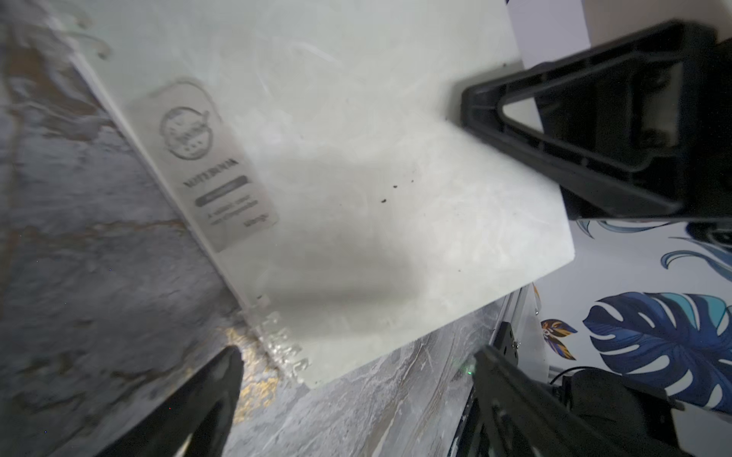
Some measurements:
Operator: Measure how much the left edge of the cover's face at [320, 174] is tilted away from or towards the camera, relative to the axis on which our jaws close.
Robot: Towards by 6 degrees.
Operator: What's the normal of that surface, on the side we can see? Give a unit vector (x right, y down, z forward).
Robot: [0.13, 0.32, -0.94]
